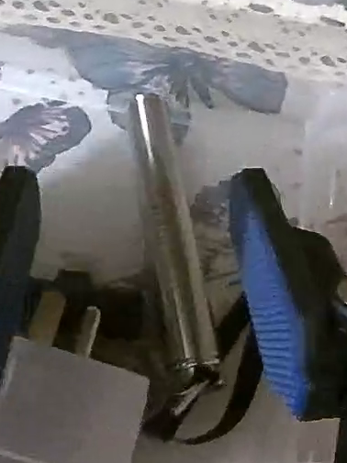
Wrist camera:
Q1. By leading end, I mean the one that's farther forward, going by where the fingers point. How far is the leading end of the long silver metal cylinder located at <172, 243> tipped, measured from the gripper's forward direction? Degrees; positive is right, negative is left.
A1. -7

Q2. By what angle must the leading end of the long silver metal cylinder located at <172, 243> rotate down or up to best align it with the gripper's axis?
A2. turn it down by 25 deg

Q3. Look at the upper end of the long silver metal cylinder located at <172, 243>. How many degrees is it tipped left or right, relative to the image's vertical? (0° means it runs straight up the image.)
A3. left by 11 deg

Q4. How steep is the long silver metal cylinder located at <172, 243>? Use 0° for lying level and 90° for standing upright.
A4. 3 deg

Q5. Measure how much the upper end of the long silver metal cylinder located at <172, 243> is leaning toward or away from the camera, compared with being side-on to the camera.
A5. away by 32 deg

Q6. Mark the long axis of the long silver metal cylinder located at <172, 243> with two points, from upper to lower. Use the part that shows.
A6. <144, 92> and <200, 392>

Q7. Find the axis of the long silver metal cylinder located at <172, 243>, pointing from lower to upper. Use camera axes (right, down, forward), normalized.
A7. [-0.16, -0.85, 0.50]

